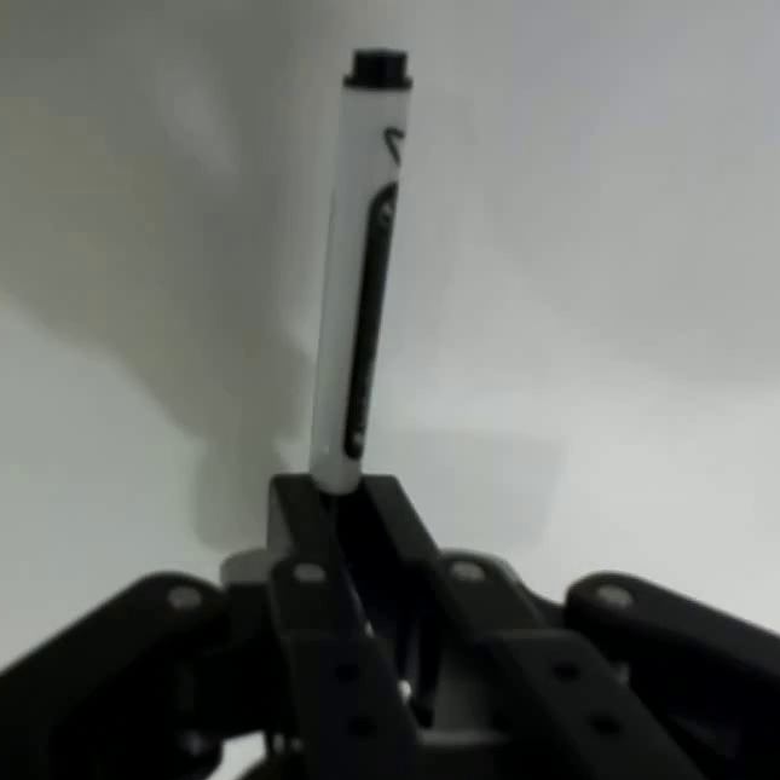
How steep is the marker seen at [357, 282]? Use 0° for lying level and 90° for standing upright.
0 deg
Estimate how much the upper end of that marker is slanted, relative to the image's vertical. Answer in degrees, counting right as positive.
6
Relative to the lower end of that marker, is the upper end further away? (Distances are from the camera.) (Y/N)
N
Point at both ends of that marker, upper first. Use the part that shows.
[380, 50] and [336, 494]
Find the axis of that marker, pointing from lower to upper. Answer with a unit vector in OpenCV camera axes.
(0.10, -0.87, -0.47)
